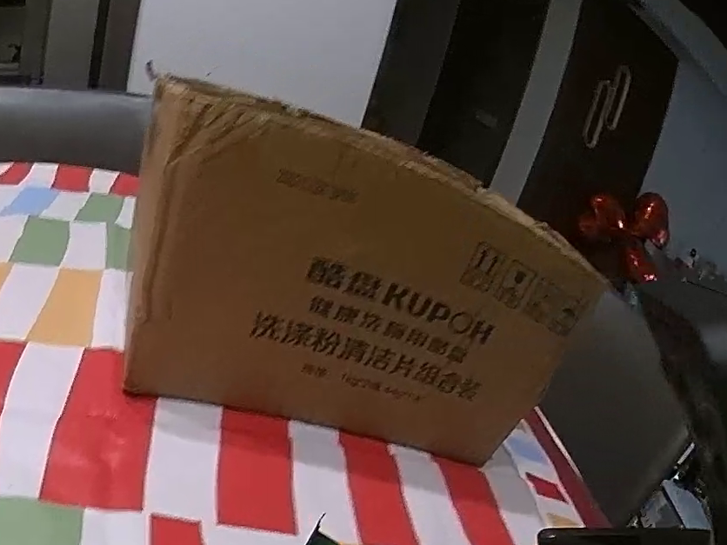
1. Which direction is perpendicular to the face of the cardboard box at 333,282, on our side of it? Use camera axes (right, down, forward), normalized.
(0.29, 0.44, -0.85)
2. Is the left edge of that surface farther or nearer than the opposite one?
Nearer
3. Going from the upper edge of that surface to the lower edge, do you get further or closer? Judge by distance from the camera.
Further
